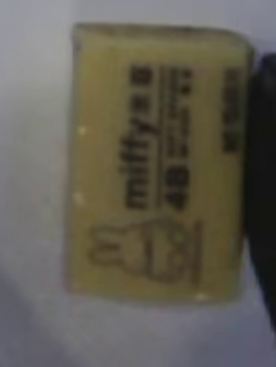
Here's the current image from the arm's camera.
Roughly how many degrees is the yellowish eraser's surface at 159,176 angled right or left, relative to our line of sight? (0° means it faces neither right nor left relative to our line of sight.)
right by 3°
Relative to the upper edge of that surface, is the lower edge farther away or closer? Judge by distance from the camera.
farther away
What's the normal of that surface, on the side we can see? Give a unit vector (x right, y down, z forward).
(0.03, 0.32, -0.95)
